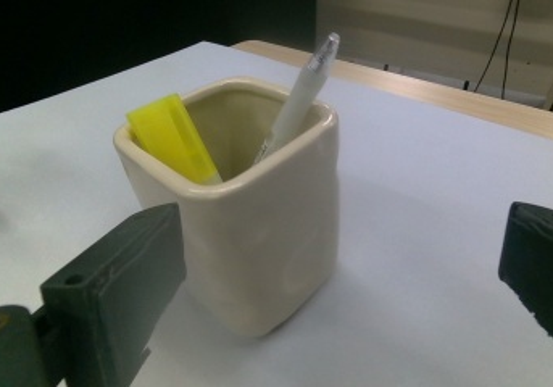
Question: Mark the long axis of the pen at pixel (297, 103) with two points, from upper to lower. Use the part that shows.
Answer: (338, 35) and (259, 167)

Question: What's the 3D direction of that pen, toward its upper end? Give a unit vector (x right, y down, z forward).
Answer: x=0.43, y=-0.63, z=-0.65

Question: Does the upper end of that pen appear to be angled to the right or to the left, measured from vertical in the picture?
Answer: Right.

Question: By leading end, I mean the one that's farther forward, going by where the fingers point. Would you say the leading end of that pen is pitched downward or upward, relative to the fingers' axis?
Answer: Down.

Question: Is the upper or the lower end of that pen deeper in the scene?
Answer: Lower.

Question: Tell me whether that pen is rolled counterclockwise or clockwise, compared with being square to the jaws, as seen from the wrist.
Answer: CW.

